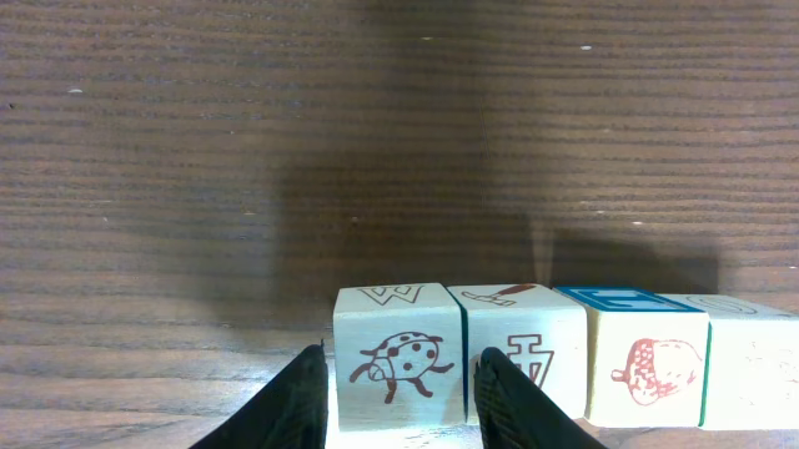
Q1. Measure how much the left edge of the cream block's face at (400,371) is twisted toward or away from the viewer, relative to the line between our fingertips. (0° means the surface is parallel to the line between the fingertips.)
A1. toward by 5°

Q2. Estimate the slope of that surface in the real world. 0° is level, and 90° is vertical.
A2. 2°

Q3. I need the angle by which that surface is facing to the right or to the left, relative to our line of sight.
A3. right by 5°

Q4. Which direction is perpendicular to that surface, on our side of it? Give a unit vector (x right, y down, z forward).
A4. [0.09, 0.03, -1.00]

